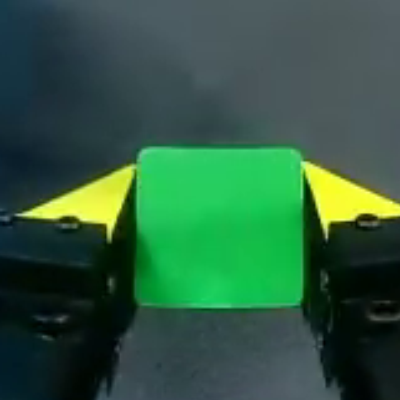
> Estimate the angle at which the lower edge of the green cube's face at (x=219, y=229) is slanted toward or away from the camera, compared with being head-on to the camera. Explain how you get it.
Normal (right, down, forward): x=0.02, y=-0.08, z=-1.00
Result: 1° toward.
